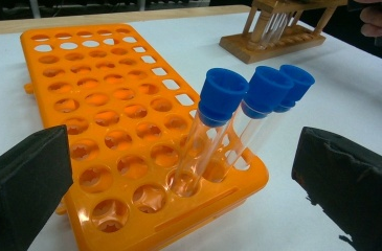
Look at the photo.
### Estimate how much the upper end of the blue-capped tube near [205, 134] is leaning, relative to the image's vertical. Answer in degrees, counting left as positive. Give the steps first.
Ends: upper [231, 71]; lower [180, 196]
Result: -22

